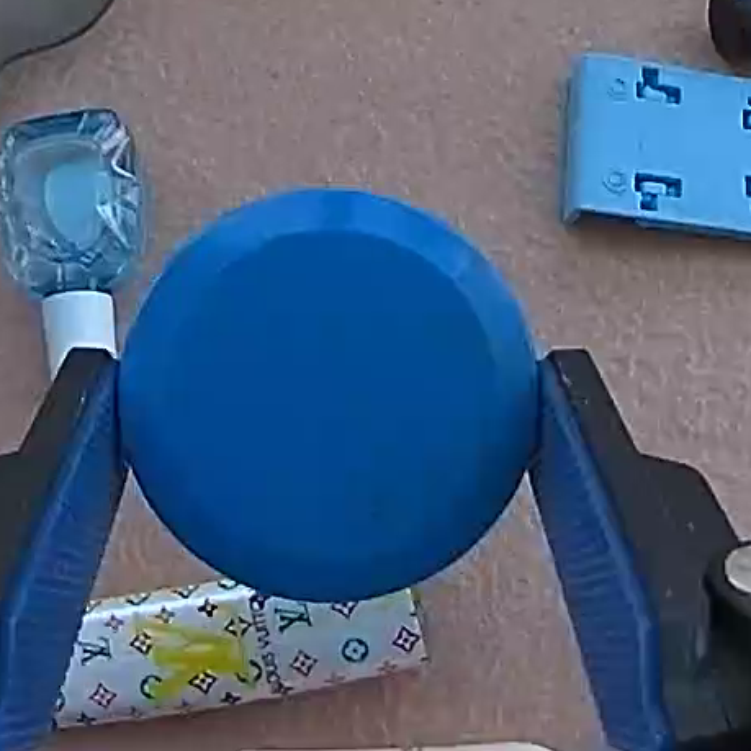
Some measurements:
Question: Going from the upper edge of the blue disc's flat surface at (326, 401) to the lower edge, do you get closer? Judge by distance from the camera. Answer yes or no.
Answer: No.

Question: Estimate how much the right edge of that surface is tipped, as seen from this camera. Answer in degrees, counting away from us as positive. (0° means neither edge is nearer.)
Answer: 0

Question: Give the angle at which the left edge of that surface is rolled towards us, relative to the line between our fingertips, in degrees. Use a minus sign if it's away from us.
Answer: 0

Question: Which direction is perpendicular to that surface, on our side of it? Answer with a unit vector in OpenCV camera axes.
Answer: x=0.05, y=0.14, z=-0.99

